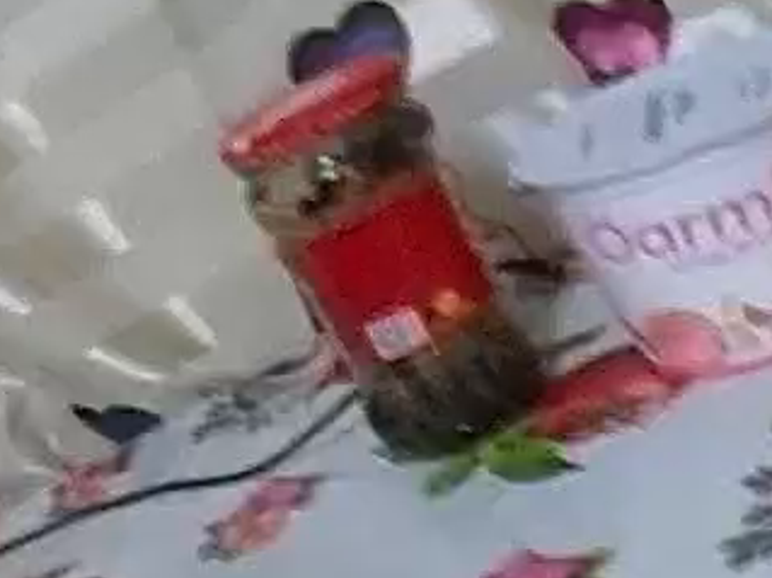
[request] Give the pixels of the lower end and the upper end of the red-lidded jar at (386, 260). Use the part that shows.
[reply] (470, 444) and (305, 78)
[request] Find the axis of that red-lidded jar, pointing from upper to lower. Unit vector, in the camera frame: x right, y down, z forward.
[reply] x=0.41, y=0.86, z=0.32
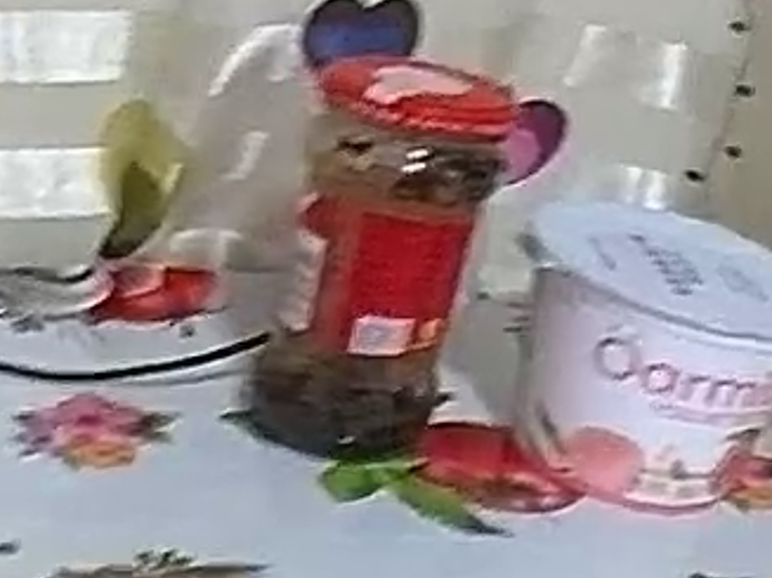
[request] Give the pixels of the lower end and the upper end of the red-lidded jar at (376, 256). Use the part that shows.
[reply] (334, 456) and (425, 59)
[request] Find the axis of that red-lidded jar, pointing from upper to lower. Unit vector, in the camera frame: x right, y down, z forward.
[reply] x=-0.18, y=0.91, z=0.37
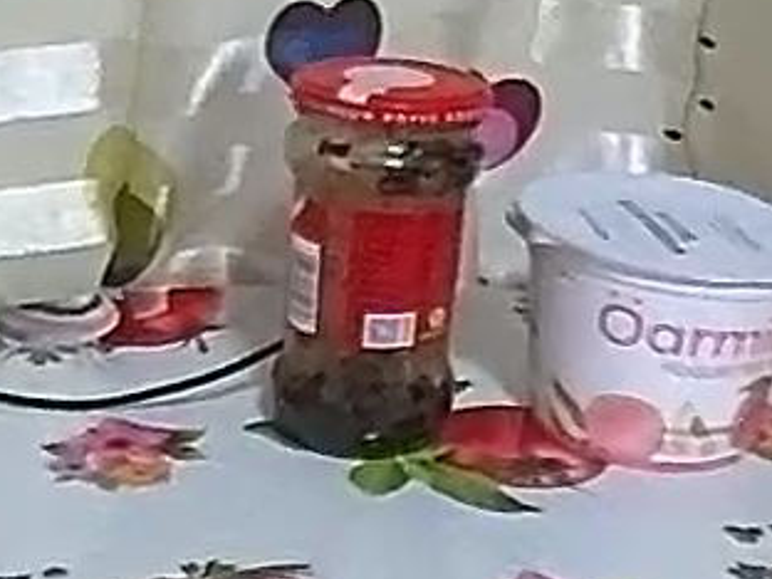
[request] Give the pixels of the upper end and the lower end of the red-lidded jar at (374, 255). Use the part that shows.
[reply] (394, 56) and (357, 455)
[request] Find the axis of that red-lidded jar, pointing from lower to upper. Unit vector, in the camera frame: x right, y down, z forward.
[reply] x=0.08, y=-0.93, z=-0.36
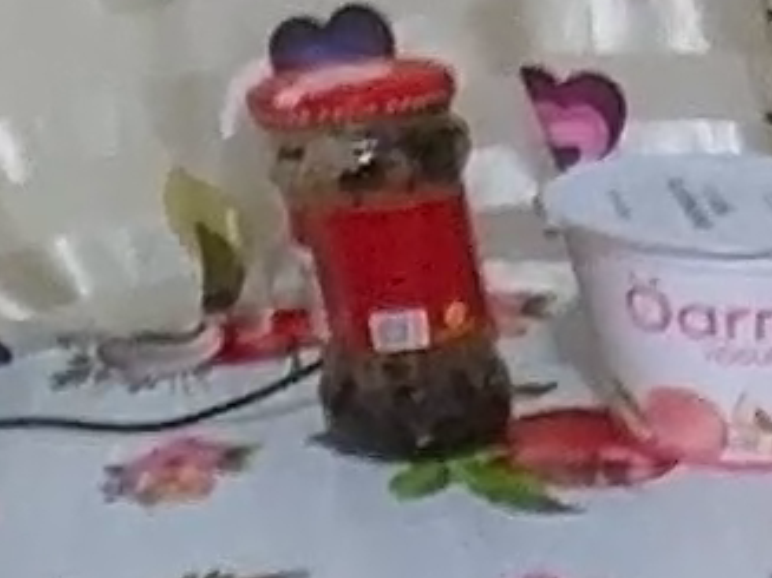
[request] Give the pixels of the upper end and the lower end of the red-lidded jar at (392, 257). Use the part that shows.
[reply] (344, 62) and (433, 456)
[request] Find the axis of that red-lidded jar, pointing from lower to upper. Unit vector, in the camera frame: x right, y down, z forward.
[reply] x=-0.16, y=-0.92, z=-0.34
